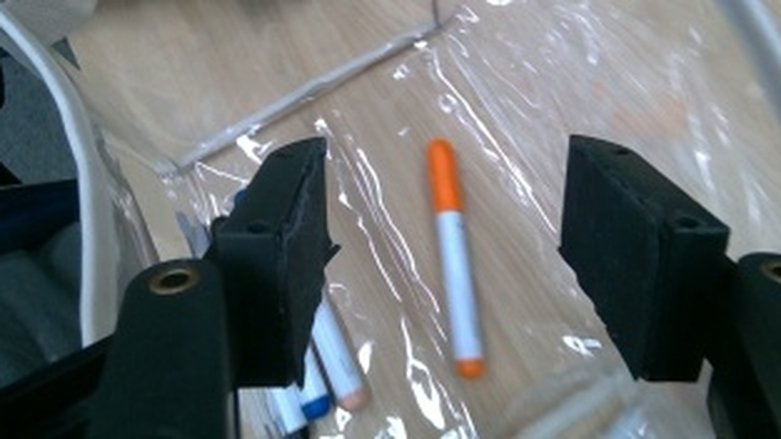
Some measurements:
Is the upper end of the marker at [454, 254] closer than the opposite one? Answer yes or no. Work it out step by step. Ends: upper [439, 140]; lower [470, 378]
Axis, lower to upper (right, down, forward): (-0.08, -0.96, 0.26)
Result: No.
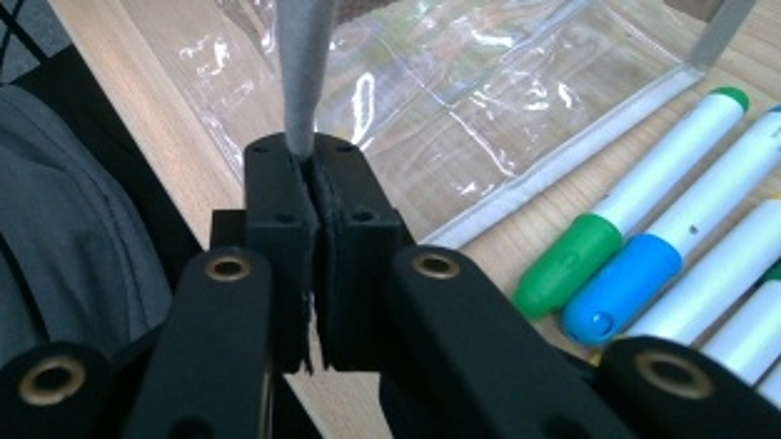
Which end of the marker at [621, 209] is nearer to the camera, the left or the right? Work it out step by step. Ends: right [740, 91]; left [520, 311]
Axis, left to right (right, down, forward): (0.70, -0.61, 0.36)
Result: Left.
